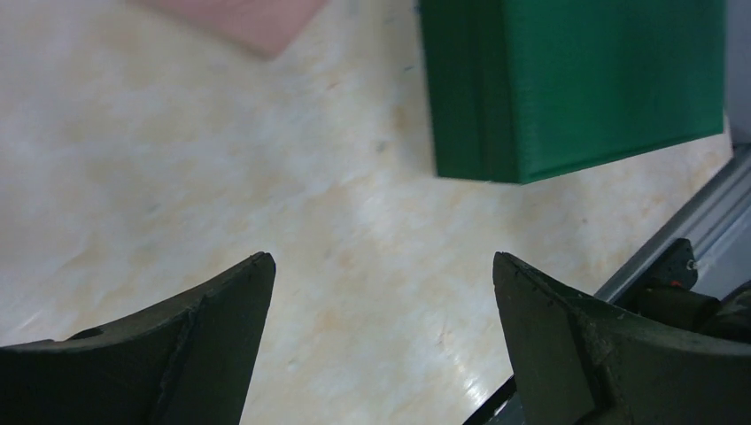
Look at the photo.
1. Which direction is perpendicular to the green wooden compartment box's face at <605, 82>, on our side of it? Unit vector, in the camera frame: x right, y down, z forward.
(0.40, 0.13, -0.90)
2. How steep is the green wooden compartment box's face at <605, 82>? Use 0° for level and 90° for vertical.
1°
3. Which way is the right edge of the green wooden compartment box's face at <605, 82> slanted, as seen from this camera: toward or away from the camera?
Away
